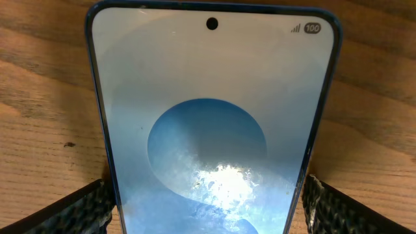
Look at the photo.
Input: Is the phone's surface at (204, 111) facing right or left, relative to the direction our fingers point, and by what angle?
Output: Left by 1 degree
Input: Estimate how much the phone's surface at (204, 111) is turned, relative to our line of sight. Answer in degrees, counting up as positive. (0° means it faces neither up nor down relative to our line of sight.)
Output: -21
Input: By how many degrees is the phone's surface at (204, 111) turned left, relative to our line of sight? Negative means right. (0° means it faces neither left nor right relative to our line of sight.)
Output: 3
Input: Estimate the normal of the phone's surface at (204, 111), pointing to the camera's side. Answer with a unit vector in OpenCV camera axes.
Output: [-0.03, 0.39, -0.92]
